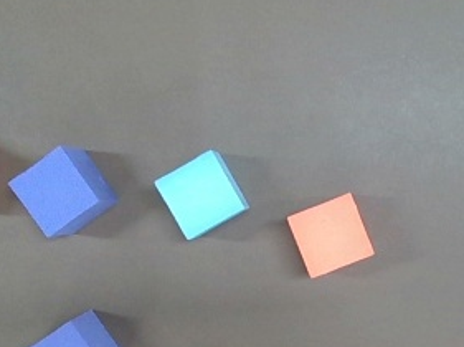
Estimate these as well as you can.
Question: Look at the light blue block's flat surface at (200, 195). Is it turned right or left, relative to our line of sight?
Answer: Left.

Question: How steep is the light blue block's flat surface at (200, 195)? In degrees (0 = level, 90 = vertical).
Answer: 1°.

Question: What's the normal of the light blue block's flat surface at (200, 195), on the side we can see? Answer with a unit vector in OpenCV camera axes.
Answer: x=-0.13, y=-0.04, z=-0.99

